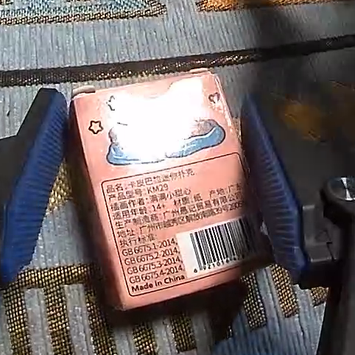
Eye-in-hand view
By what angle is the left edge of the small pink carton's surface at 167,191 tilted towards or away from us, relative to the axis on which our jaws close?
9° towards

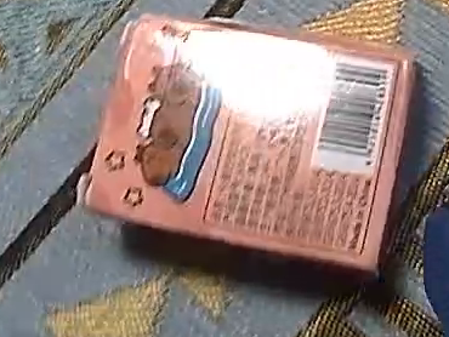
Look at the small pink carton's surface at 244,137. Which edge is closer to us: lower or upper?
lower

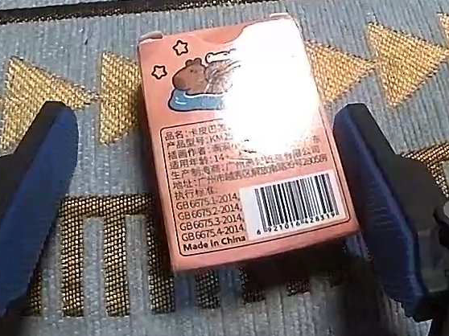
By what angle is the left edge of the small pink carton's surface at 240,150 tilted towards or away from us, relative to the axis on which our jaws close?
1° away

